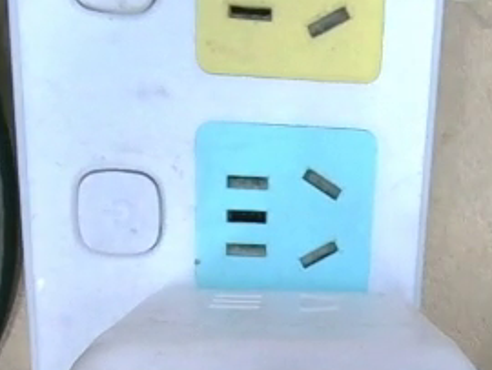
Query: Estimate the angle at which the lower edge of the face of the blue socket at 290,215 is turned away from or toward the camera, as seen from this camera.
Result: away by 3 degrees
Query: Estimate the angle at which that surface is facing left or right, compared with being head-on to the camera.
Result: right by 4 degrees
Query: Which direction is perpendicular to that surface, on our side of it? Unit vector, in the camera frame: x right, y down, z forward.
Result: [0.02, 0.01, -1.00]
